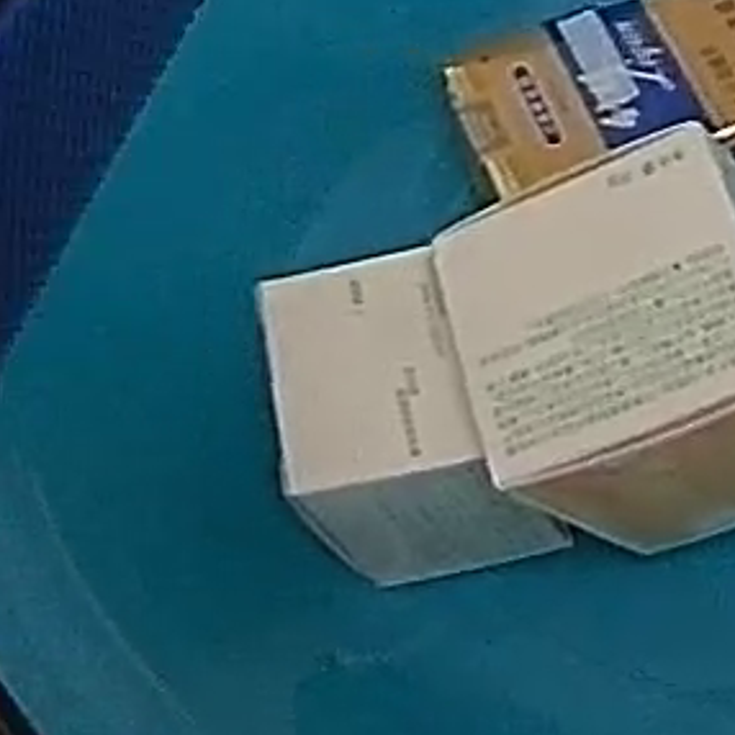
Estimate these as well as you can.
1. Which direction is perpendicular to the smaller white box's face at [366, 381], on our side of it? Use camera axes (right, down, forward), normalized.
(-0.32, -0.46, -0.83)
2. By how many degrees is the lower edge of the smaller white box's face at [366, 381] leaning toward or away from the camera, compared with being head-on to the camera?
29° toward.
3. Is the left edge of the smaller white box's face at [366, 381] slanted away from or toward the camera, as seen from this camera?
Away.
